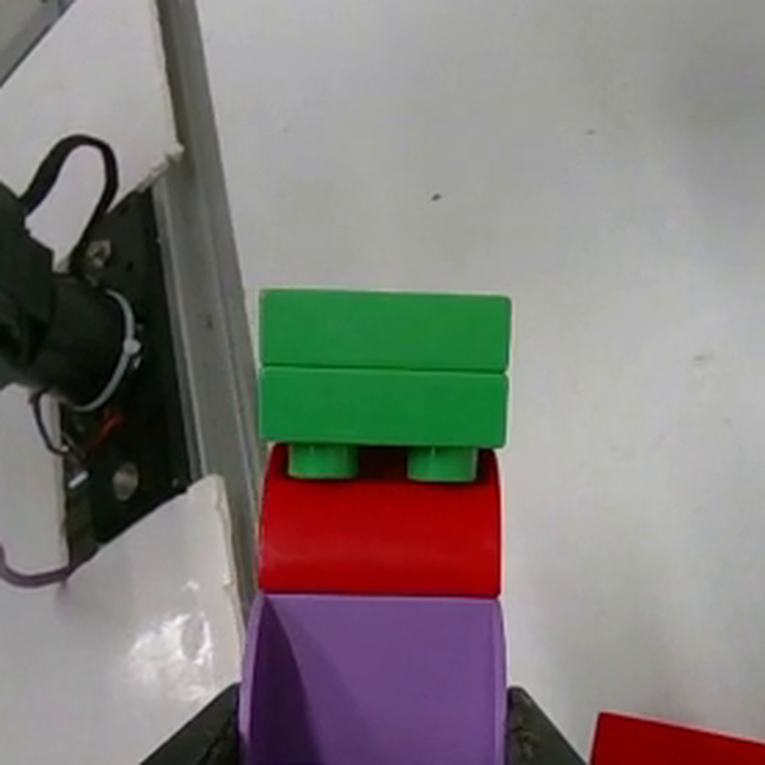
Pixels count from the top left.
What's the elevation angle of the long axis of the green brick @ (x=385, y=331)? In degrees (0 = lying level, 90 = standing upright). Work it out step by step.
Ends: left (x=260, y=327); right (x=510, y=336)
Axis, right to left (right, down, forward): (-1.00, -0.03, 0.05)
Up: (-0.65, -0.32, -0.68)
Result: 39 degrees
